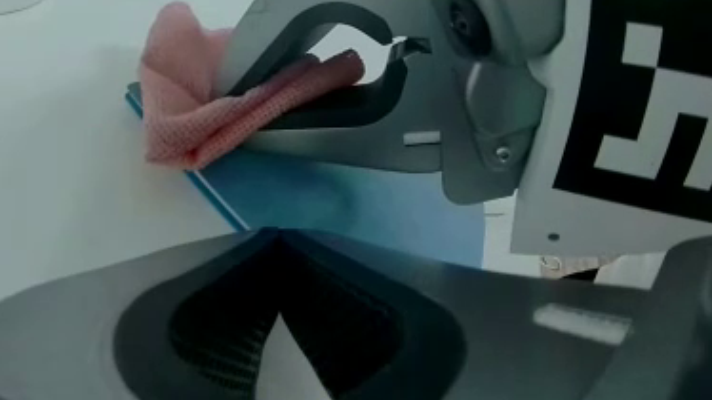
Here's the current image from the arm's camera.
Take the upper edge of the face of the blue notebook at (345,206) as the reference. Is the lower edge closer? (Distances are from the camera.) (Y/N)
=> Y
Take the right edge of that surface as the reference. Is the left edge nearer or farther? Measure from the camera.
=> nearer
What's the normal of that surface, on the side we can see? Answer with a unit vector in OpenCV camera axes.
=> (0.53, -0.51, -0.68)
